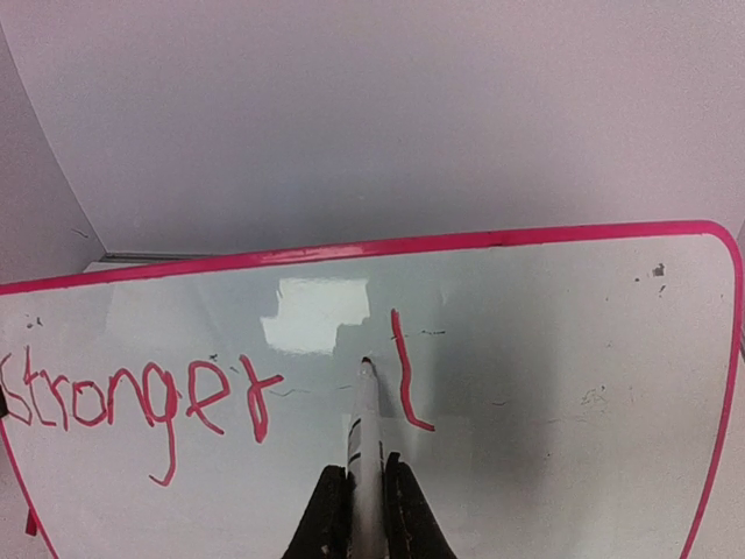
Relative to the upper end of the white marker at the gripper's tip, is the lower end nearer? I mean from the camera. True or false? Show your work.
Ends: lower (367, 558); upper (368, 358)
Axis, upper to lower (right, down, forward): [0.01, 0.19, -0.98]
Result: True.
